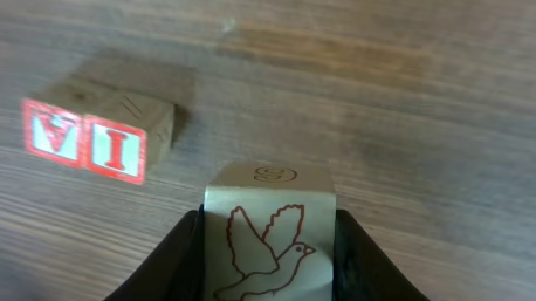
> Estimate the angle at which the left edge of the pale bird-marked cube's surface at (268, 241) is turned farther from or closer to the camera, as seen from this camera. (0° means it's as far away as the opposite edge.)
2° farther from the camera.
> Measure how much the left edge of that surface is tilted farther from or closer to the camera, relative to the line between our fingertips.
1° farther from the camera.
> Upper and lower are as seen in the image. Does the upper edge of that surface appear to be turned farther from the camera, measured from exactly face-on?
No.
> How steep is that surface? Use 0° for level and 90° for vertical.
23°.
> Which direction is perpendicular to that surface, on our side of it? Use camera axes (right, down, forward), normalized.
(-0.03, 0.16, -0.99)
